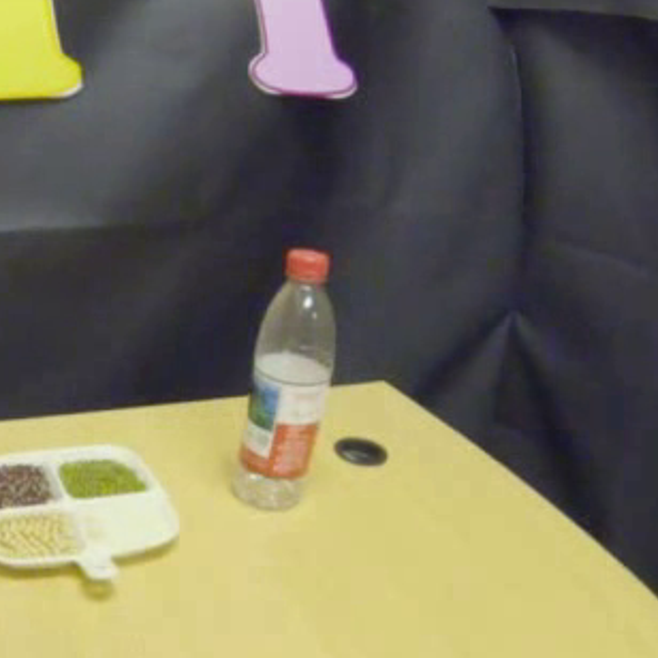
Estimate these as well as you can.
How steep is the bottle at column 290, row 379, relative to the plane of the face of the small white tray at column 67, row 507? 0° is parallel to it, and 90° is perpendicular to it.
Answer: 82°.
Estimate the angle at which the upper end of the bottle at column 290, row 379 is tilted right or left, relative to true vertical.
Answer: 1° left.
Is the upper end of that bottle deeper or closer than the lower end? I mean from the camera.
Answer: Closer.
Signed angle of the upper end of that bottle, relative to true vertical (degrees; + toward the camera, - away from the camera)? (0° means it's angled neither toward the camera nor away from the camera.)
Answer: -7
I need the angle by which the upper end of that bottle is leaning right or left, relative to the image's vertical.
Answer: 8° right.
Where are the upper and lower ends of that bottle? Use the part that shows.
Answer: column 303, row 248 and column 266, row 508
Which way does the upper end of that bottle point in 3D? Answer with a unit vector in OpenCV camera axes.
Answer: x=0.13, y=-0.98, z=-0.17
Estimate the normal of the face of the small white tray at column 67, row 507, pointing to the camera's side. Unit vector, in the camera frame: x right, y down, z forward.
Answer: x=0.16, y=-0.94, z=-0.30
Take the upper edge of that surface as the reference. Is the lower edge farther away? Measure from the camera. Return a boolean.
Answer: False
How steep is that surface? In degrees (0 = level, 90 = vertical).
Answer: 1°.
